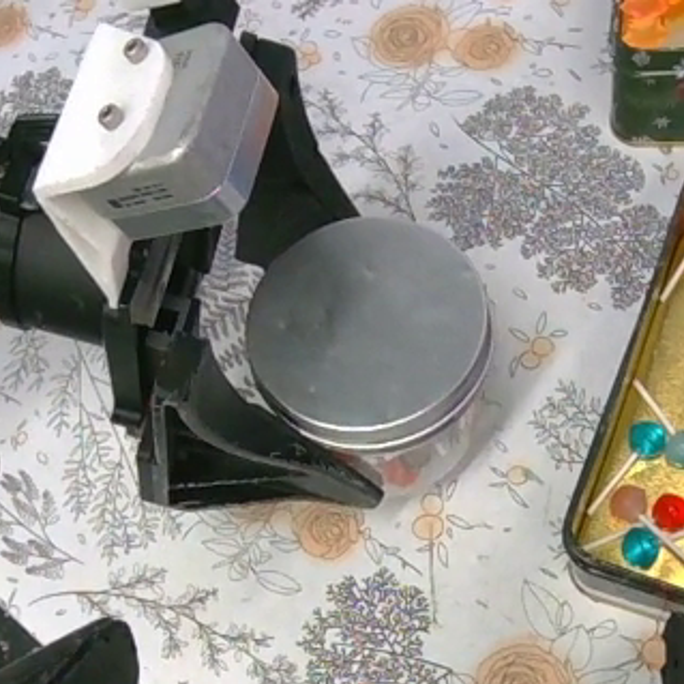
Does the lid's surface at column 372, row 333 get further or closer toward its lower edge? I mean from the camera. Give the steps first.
Normal (right, down, forward): x=-0.15, y=-0.48, z=-0.86
Result: closer
